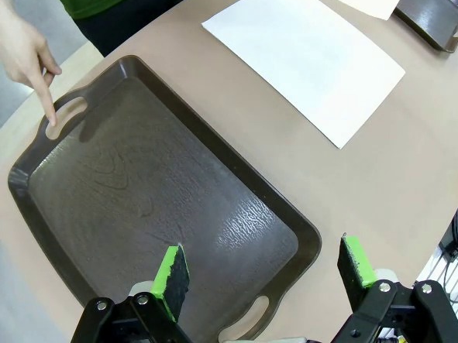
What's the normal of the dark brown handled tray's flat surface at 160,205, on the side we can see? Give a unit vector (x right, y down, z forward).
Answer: x=-0.01, y=-0.22, z=-0.97
